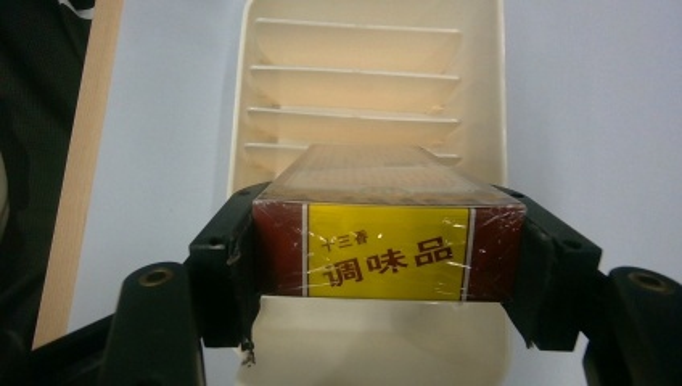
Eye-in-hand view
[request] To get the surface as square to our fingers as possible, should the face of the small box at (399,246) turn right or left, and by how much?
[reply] Turn it right by 1 degree
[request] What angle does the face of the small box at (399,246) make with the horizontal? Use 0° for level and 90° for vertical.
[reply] 21 degrees
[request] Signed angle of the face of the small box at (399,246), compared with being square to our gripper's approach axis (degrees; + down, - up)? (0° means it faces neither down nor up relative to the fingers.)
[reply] -4
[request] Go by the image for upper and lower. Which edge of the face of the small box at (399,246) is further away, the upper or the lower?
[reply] Lower
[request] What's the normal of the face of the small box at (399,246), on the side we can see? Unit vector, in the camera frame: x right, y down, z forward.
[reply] (-0.01, 0.24, -0.97)
